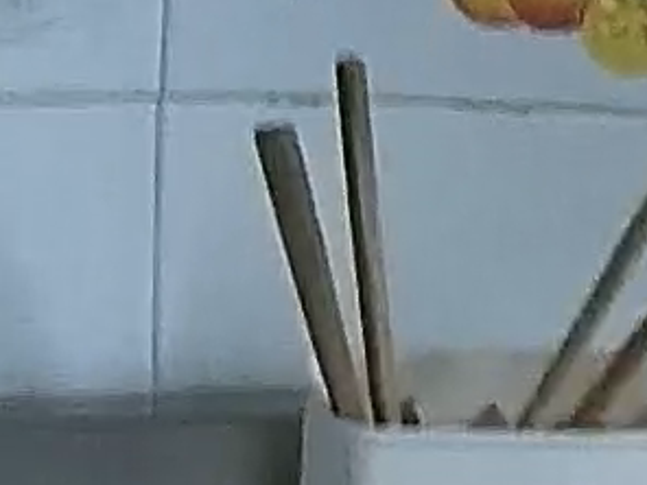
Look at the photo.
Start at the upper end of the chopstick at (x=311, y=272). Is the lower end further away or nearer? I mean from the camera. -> further away
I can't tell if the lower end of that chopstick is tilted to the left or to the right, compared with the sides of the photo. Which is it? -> right
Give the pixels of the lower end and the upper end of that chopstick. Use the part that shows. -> (x=352, y=423) and (x=271, y=121)
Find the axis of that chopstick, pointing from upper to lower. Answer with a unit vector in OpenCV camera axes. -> x=0.21, y=0.80, z=0.57
